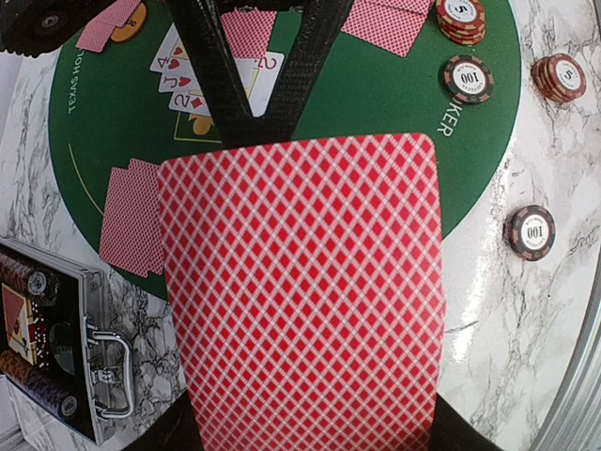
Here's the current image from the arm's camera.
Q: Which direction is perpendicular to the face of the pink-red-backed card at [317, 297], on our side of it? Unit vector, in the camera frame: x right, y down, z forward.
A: x=-0.11, y=0.08, z=-0.99
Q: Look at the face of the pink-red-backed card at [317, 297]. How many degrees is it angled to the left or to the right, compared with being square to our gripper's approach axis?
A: to the left by 5°
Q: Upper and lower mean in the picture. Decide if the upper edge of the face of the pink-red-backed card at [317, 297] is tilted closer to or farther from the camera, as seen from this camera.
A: closer to the camera
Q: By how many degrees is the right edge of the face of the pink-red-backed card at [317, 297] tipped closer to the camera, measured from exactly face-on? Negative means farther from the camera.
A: 3
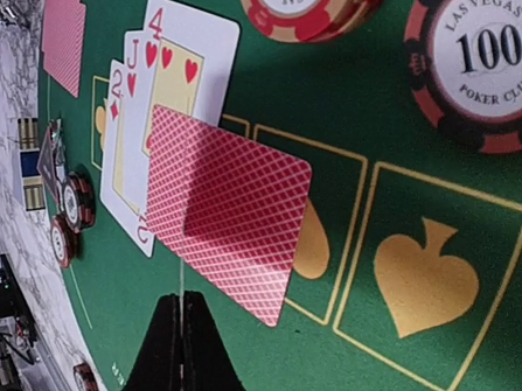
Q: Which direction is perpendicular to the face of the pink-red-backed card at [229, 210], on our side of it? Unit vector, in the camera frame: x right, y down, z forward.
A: x=-0.69, y=0.19, z=-0.70
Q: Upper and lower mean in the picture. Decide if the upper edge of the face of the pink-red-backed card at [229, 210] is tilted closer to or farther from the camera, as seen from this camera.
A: closer to the camera
